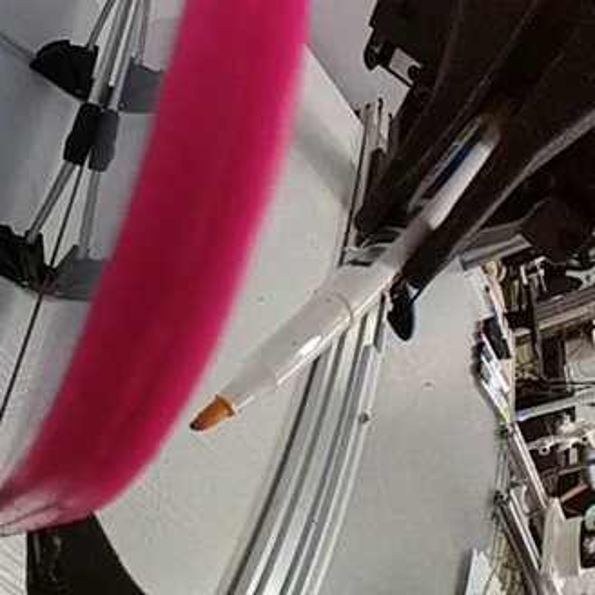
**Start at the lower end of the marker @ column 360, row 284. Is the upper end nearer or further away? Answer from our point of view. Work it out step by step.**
Ends: upper column 505, row 114; lower column 196, row 432
Axis, lower to upper (right, down, forward): (0.65, -0.58, 0.49)
Result: Further away.

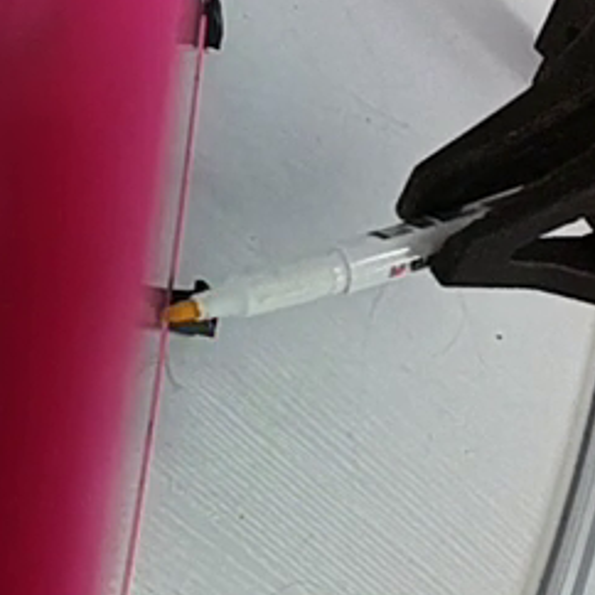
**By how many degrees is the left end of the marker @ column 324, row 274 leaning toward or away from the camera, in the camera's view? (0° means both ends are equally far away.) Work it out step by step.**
Ends: left column 164, row 321; right column 484, row 224
Axis, right to left (right, down, forward): (-0.90, 0.27, -0.34)
Result: Toward by 23 degrees.

